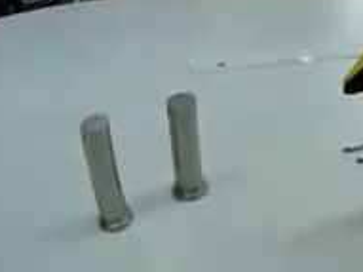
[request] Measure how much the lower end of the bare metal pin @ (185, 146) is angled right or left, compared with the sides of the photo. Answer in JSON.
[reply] {"direction": "right", "degrees": 6}
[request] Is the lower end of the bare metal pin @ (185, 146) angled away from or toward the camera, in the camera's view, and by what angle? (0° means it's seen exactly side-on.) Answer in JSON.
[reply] {"direction": "away", "degrees": 27}
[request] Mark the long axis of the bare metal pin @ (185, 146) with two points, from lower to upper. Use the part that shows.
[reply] (192, 200) and (181, 92)
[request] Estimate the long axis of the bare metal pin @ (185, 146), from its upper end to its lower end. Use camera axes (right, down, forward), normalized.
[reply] (0.10, 0.90, 0.43)
